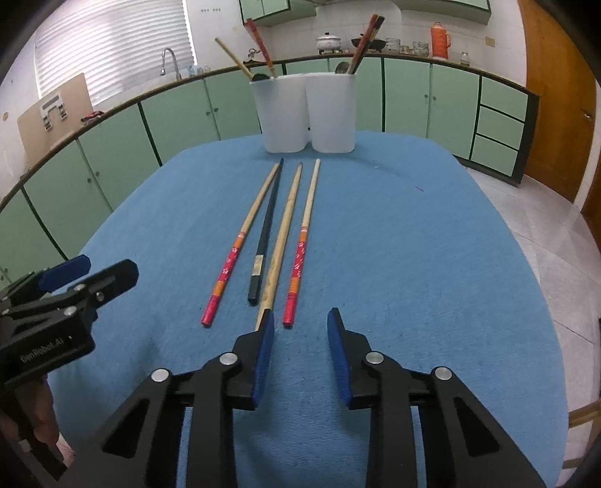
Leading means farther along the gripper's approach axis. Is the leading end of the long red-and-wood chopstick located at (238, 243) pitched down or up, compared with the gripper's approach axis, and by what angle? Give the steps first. Ends: upper (278, 162); lower (204, 326)
Axis, lower to upper (right, down, forward): x=0.13, y=-0.69, z=0.72
Fingers: x=0.00, y=-0.21, z=0.98
Result: 32 degrees up.
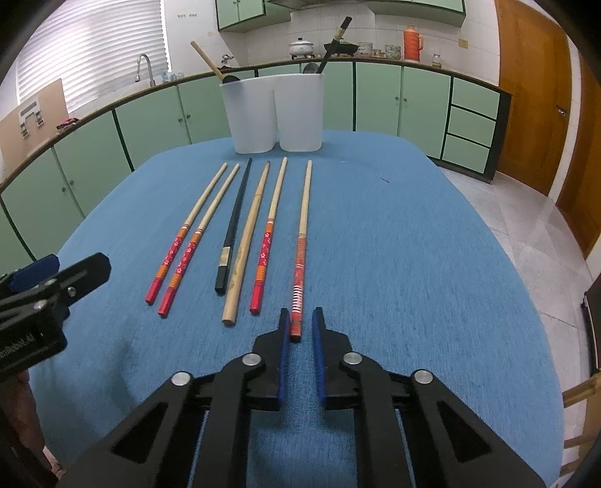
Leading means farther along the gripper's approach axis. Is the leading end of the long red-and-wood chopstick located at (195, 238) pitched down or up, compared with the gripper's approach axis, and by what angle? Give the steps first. Ends: upper (239, 164); lower (161, 316)
Axis, lower to upper (right, down, forward): x=0.02, y=-0.67, z=0.74
Fingers: x=0.00, y=-0.21, z=0.98
Result: 30 degrees up.
